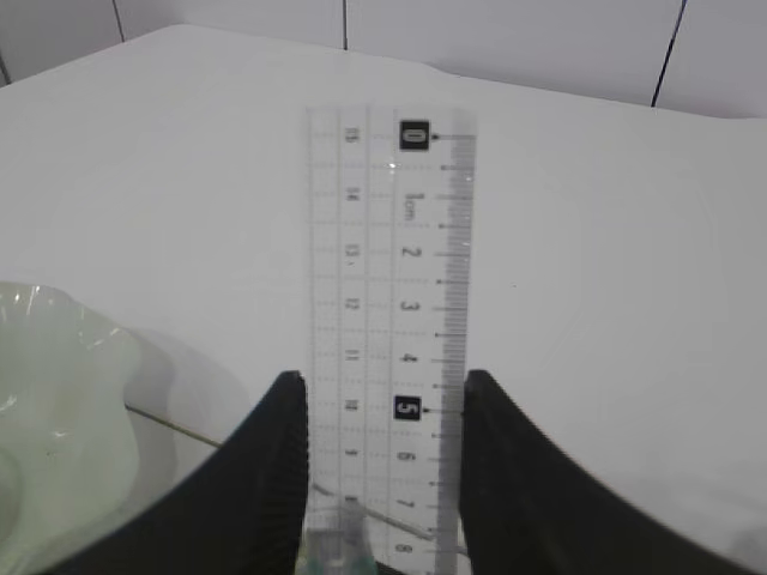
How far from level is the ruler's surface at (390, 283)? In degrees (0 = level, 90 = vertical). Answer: 62°
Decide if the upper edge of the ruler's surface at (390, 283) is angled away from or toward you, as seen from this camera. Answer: toward
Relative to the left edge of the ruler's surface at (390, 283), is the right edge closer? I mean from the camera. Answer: yes
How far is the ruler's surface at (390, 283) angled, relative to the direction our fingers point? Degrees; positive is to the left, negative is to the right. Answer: 13
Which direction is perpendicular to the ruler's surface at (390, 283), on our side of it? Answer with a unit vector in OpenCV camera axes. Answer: (-0.19, 0.18, -0.97)
